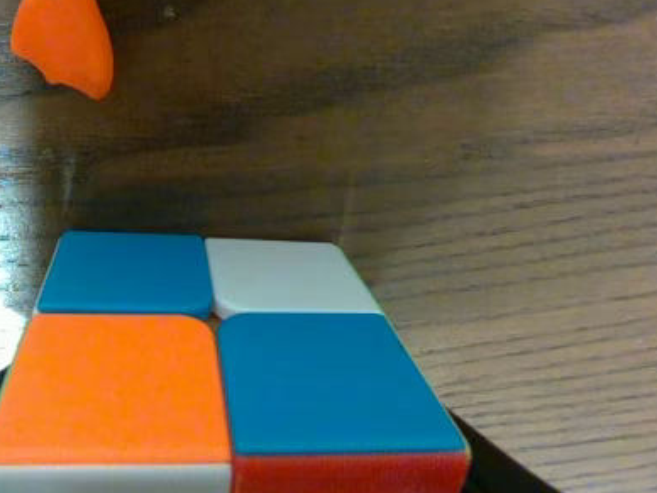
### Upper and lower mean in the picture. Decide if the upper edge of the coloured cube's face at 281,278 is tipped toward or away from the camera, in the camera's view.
away

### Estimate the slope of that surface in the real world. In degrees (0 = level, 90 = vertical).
89°

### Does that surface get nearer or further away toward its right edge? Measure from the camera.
further away

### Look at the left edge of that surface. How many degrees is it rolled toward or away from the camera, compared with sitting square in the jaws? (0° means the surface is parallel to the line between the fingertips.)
toward by 4°

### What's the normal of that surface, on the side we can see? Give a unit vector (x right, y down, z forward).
x=0.17, y=-0.89, z=-0.42

